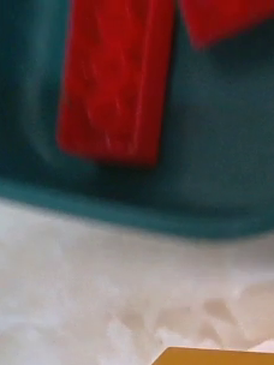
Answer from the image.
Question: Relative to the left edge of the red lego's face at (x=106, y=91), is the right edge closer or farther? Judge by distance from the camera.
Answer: Closer.

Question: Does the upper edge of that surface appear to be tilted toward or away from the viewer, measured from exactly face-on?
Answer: Away from the viewer.

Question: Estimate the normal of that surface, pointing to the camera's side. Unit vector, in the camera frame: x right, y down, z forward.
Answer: [-0.29, -0.17, -0.94]

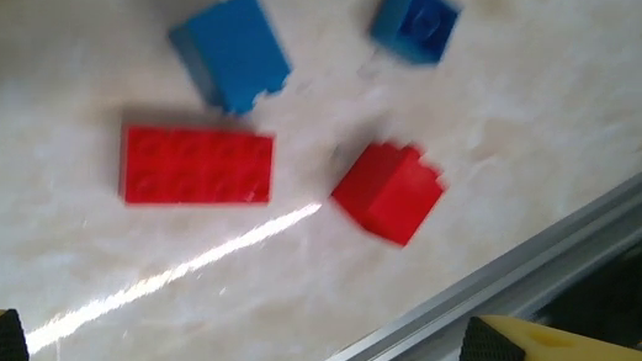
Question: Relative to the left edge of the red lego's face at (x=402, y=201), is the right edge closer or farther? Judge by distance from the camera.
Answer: Farther.

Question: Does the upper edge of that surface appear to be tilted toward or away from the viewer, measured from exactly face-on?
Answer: Toward the viewer.

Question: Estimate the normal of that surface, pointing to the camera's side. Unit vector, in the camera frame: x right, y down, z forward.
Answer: [0.52, 0.15, -0.84]

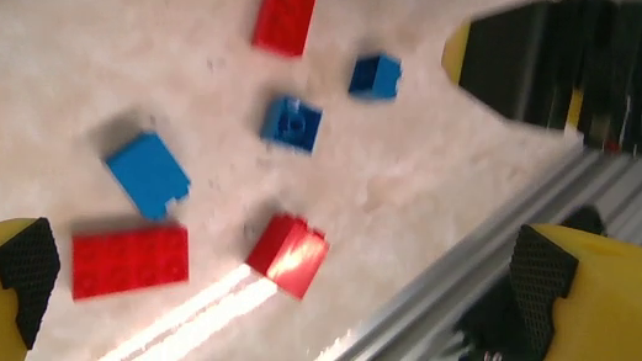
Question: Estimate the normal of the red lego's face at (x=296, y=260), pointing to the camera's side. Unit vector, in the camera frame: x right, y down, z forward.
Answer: [0.50, 0.05, -0.86]

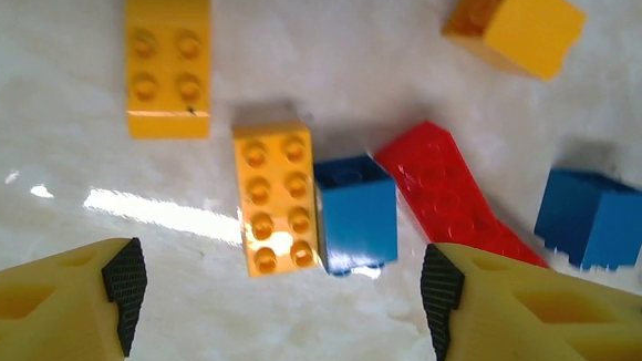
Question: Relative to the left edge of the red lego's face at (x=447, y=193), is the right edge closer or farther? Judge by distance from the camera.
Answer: Farther.

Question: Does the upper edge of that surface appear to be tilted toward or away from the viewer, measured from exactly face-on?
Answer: Toward the viewer.

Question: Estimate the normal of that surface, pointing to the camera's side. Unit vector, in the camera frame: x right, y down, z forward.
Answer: [0.27, 0.40, -0.87]

